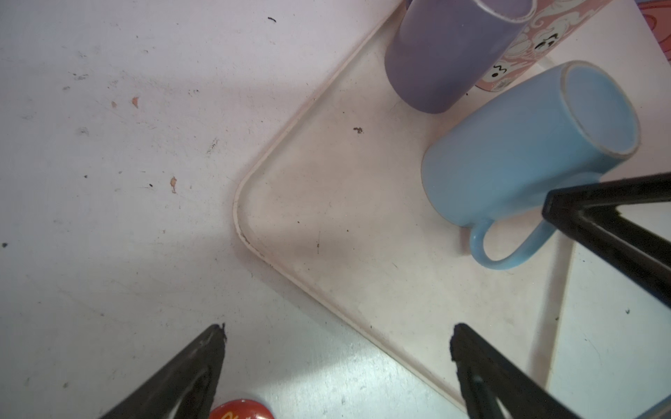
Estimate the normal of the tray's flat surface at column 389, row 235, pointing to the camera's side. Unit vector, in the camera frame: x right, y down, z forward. (0.26, -0.26, -0.93)
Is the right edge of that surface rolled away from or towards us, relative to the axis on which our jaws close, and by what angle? 15° away
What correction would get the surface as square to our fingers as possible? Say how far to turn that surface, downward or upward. turn it 43° down
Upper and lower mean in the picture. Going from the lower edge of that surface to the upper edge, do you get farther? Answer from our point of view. yes
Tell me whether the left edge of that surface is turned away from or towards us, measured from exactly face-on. towards
